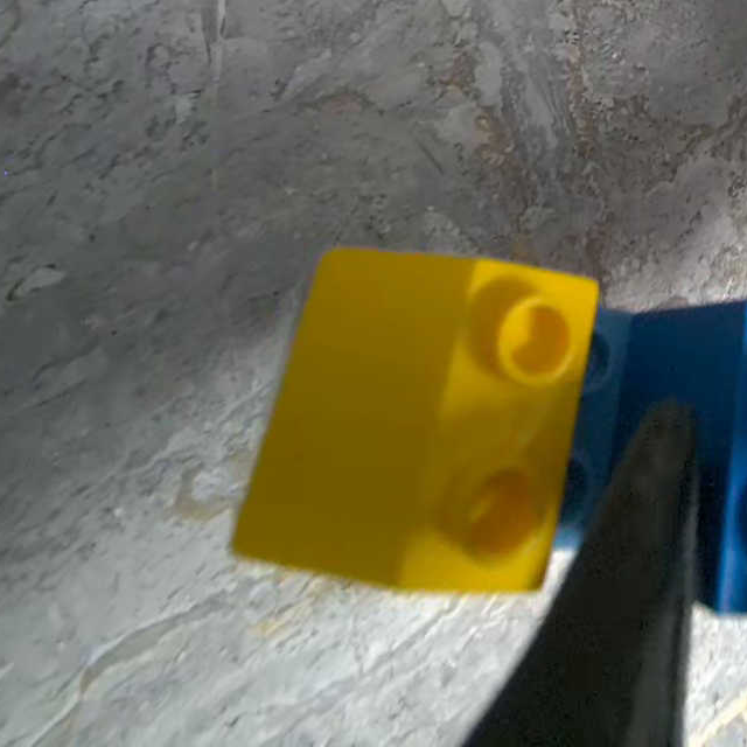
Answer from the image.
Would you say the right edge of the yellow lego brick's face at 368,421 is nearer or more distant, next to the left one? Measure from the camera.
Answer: nearer
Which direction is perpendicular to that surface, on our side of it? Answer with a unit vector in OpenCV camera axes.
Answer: [-0.65, -0.10, -0.75]
